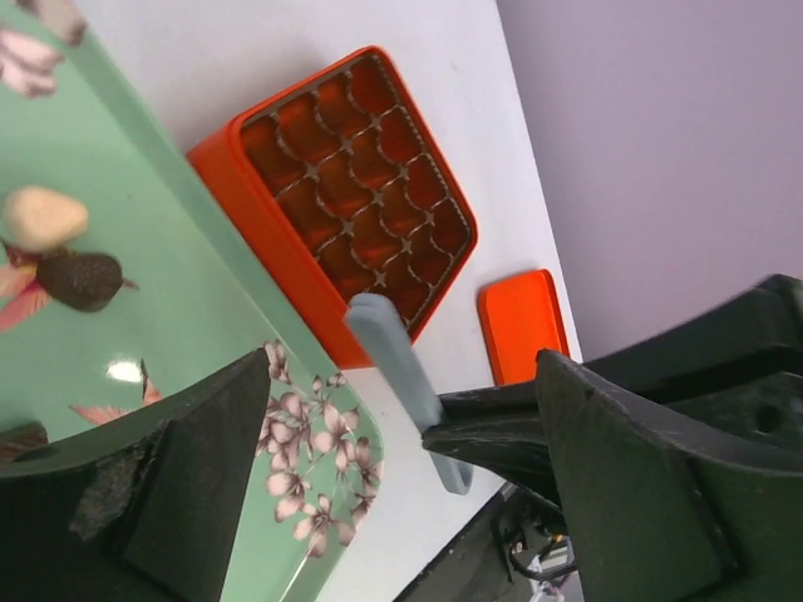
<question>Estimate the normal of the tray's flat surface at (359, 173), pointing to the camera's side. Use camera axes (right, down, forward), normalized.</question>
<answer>[0.72, -0.12, -0.68]</answer>
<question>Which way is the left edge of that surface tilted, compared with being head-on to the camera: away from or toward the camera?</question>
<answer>toward</answer>
